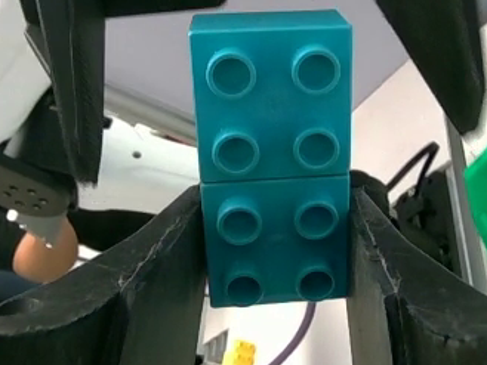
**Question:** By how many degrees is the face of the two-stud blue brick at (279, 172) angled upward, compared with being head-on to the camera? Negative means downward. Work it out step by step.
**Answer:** Normal (right, down, forward): [-0.02, 0.41, -0.91]
Result: -23

